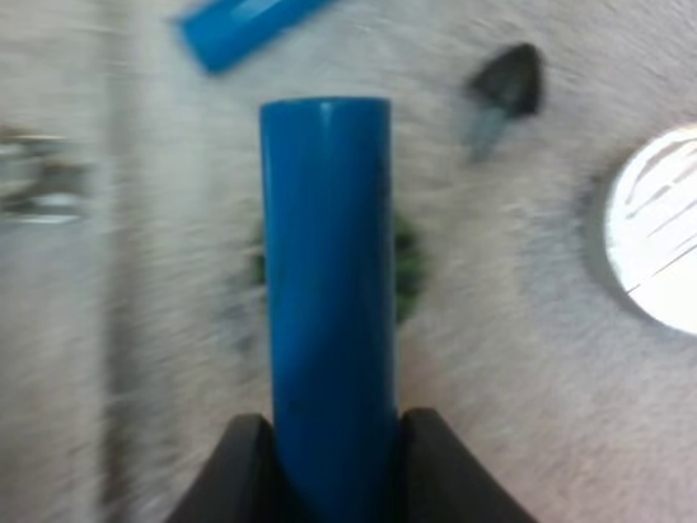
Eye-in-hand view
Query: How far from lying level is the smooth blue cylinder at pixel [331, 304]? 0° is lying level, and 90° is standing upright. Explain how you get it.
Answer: Ends: upper [323, 99]; lower [341, 522]
Axis, lower to upper (right, down, forward): (-0.04, -0.99, -0.14)
Up: (-0.06, 0.05, -1.00)
Result: 5 deg.
